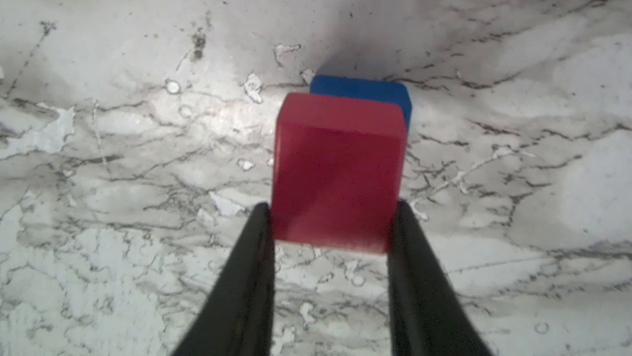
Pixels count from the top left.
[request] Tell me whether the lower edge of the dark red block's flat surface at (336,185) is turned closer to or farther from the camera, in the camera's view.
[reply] Farther.
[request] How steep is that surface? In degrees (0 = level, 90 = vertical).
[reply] 4°.
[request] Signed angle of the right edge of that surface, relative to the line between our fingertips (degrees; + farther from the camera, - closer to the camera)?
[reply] -2
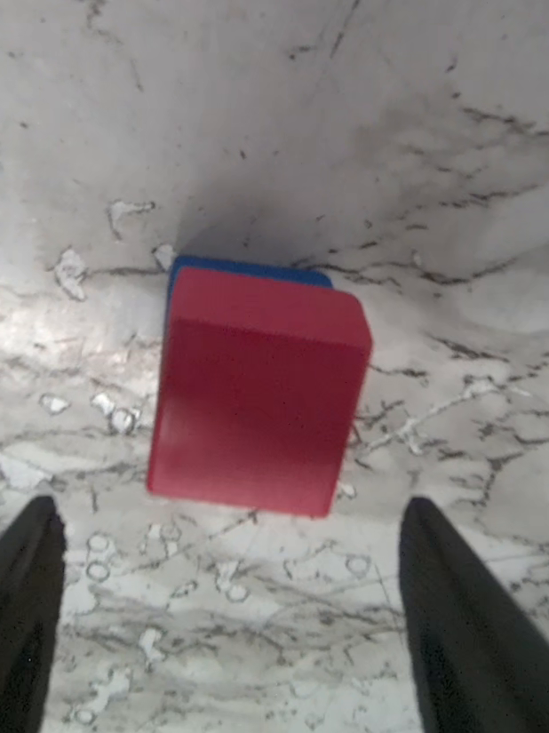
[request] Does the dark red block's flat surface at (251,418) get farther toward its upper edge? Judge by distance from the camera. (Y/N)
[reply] N
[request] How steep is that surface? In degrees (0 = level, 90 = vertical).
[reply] 0°.
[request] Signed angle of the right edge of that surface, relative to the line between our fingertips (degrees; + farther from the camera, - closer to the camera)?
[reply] 0
